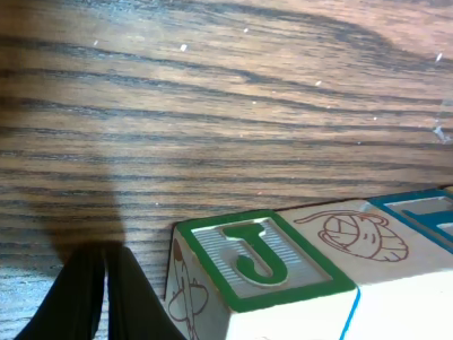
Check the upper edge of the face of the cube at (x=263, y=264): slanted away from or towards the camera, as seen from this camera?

Away.

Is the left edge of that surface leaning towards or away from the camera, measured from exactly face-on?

Towards.

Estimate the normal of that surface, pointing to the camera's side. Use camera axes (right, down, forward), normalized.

(0.15, -0.88, -0.45)

